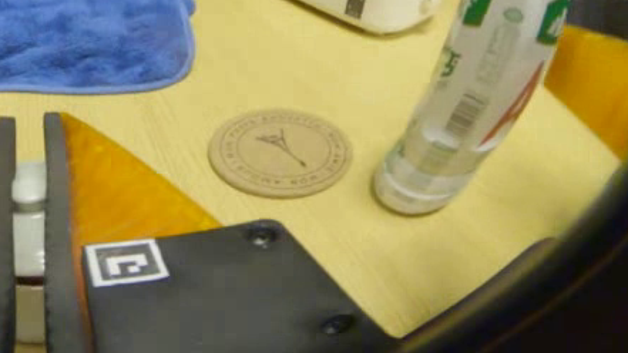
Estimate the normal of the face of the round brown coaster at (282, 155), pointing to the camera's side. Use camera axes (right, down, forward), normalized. (0.24, -0.67, -0.71)
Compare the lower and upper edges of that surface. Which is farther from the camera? upper
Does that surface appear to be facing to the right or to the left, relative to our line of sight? right
